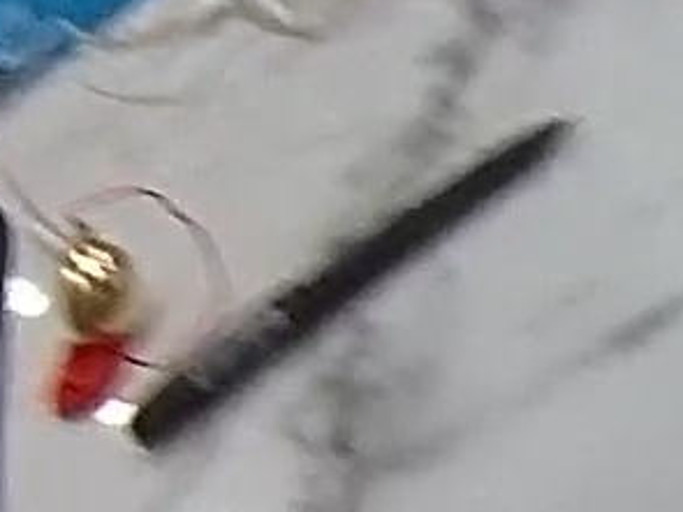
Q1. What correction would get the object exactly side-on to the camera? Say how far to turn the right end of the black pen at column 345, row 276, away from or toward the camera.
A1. turn it 4° toward the camera

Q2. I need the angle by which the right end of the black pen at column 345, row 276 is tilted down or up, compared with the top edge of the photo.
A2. 35° up

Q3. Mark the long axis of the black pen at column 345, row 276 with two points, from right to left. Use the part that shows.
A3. column 569, row 127 and column 132, row 435

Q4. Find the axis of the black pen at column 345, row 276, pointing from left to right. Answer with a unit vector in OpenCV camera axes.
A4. x=0.85, y=-0.53, z=0.08

